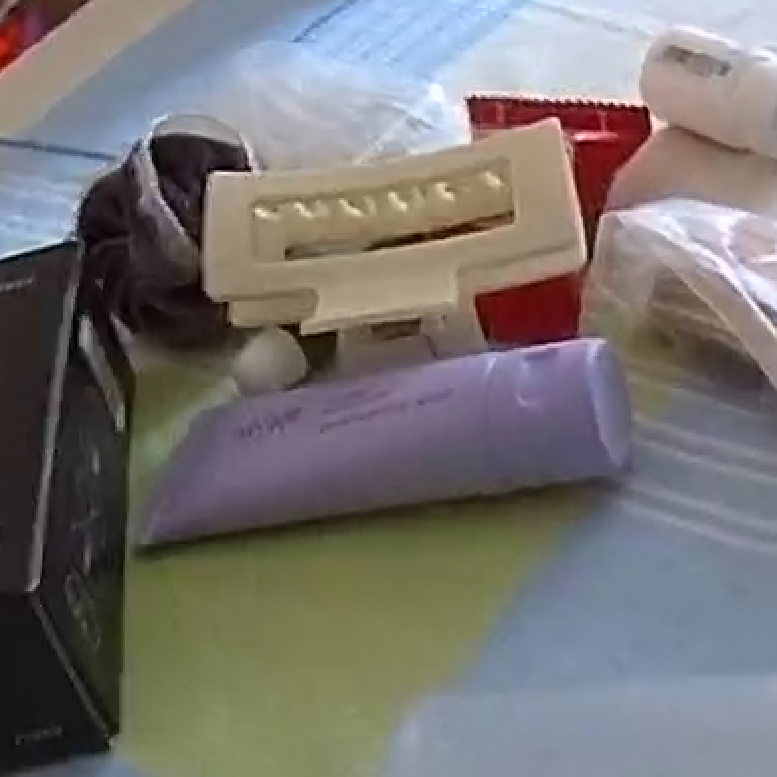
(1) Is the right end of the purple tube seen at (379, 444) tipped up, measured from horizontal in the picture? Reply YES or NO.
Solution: YES
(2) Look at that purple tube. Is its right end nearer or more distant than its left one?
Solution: Nearer.
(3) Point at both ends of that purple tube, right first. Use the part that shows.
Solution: (627, 397) and (133, 497)
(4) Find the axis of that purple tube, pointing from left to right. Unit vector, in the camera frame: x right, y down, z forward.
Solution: (0.87, -0.18, -0.46)
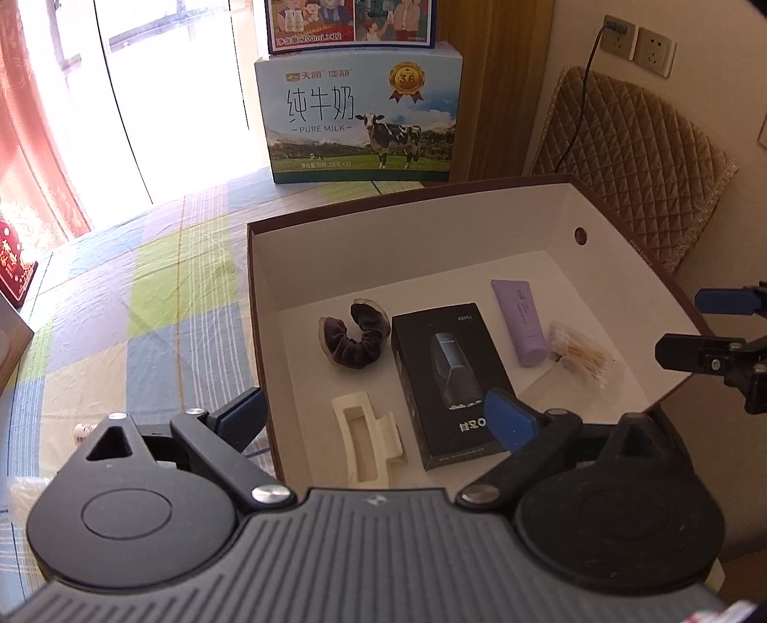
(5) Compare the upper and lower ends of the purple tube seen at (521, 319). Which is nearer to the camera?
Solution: Lower.
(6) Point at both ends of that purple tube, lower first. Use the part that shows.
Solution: (534, 365) and (507, 274)
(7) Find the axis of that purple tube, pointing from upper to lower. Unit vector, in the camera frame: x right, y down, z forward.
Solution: (-0.05, 0.69, -0.72)
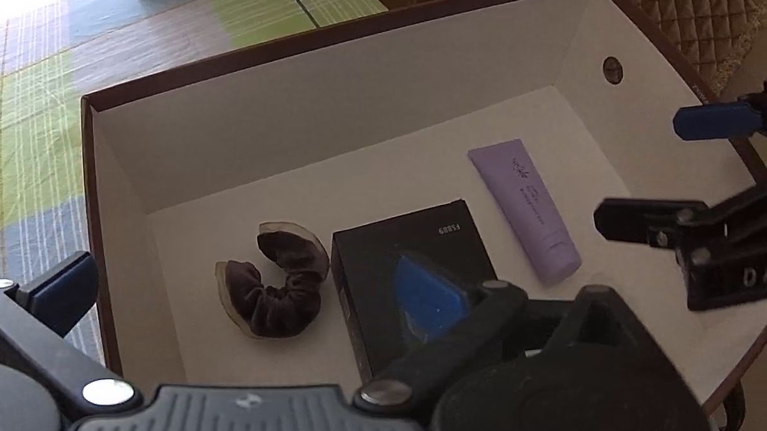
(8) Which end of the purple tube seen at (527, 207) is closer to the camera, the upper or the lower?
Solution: Lower.
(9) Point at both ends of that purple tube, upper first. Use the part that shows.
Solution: (487, 138) and (564, 279)
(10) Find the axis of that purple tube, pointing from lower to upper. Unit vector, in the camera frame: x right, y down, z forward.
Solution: (-0.26, -0.76, 0.60)
